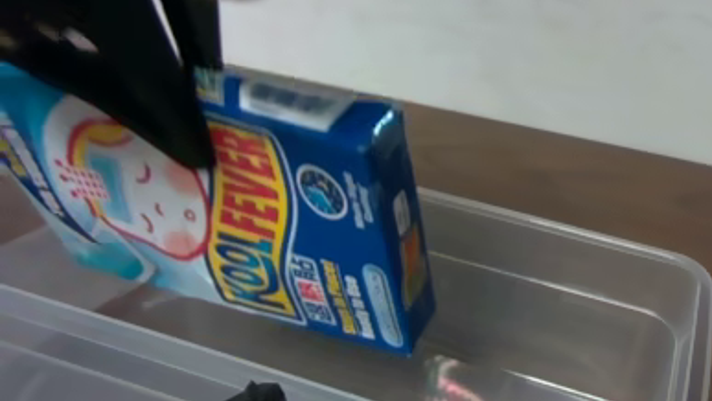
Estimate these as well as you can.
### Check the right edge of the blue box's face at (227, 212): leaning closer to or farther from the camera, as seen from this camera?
Closer to the camera

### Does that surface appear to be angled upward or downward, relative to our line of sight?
Downward

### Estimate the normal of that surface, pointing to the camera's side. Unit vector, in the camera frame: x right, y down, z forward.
x=-0.54, y=0.52, z=-0.66

